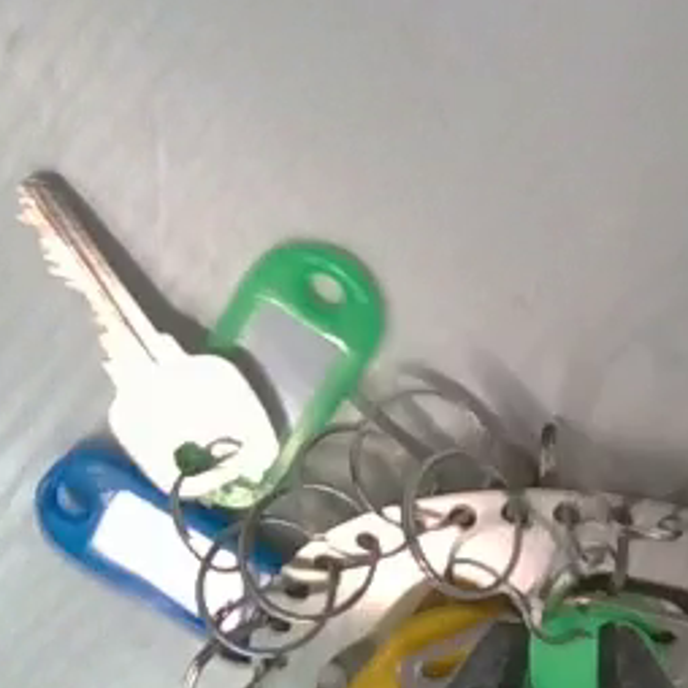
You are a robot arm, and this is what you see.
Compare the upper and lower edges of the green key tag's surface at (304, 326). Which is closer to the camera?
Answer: upper
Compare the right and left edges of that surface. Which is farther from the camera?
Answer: left
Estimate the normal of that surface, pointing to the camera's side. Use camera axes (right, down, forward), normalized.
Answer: (-0.27, 0.41, -0.87)
